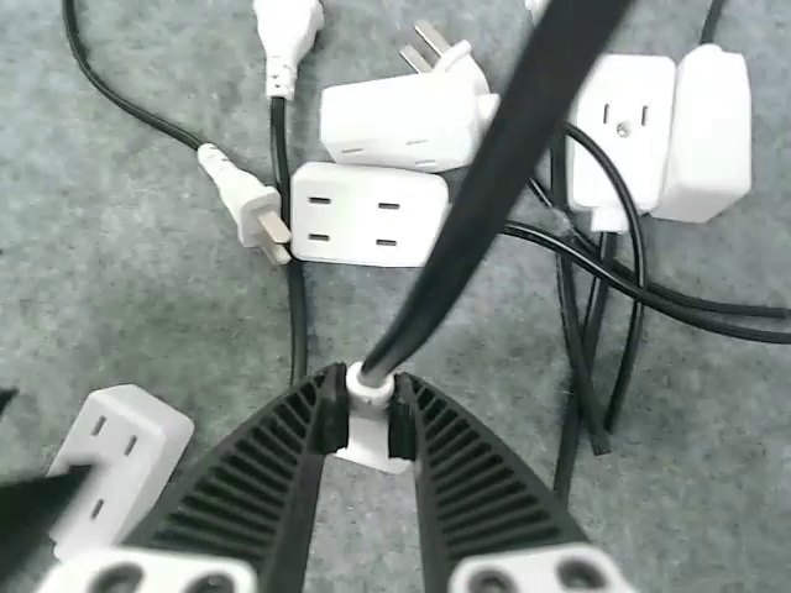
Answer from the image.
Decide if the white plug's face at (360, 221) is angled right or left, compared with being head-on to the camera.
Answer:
left
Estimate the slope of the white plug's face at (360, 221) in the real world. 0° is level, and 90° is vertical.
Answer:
20°
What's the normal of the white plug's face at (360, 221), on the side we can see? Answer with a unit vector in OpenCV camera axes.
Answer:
x=-0.13, y=0.22, z=-0.97
